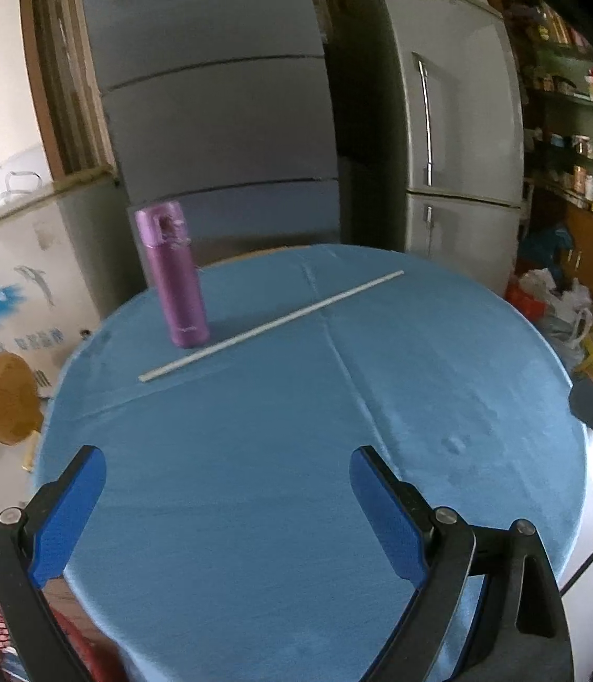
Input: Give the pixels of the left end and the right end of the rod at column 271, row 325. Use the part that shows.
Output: column 138, row 381 and column 404, row 271
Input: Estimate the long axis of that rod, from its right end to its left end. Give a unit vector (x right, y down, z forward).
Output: (-0.81, 0.36, -0.47)
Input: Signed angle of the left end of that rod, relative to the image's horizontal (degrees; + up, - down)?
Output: -22
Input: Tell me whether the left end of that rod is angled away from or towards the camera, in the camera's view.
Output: Towards
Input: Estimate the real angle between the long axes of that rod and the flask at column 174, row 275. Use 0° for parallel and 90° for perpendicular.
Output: 90°
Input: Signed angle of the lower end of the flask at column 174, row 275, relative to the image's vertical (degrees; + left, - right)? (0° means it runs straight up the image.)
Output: -13
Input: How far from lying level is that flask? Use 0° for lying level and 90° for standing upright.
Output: 88°
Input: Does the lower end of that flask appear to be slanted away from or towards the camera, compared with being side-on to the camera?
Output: Away
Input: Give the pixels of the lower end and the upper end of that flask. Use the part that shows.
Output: column 191, row 347 and column 157, row 203
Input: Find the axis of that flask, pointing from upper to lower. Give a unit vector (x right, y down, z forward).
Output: (-0.01, 0.79, 0.61)
